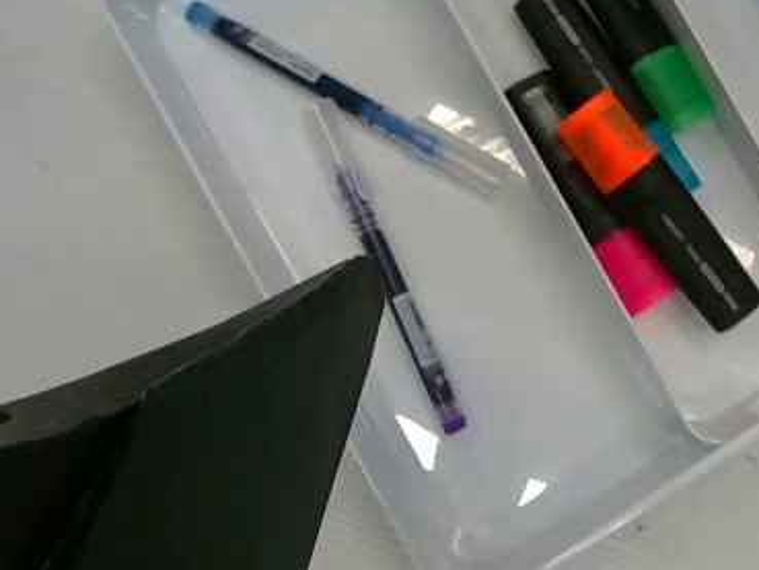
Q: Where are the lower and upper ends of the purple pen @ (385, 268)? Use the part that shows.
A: (457, 430) and (313, 102)
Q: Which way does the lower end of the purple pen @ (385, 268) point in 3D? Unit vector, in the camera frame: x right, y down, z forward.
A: x=0.40, y=0.91, z=-0.05
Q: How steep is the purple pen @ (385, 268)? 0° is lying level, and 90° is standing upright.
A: 1 degree.
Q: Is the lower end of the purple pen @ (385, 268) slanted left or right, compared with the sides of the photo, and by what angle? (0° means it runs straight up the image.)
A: 24 degrees right.
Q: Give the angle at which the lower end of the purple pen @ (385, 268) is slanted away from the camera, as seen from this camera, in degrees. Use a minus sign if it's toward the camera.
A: -4
